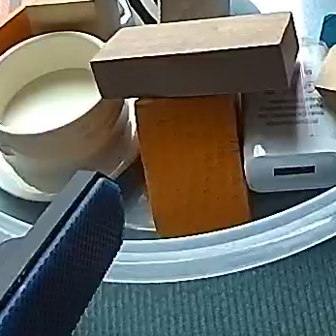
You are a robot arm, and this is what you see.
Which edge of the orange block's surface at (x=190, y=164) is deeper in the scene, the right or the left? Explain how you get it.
Normal (right, down, forward): (-0.18, 0.21, -0.96)
Result: left

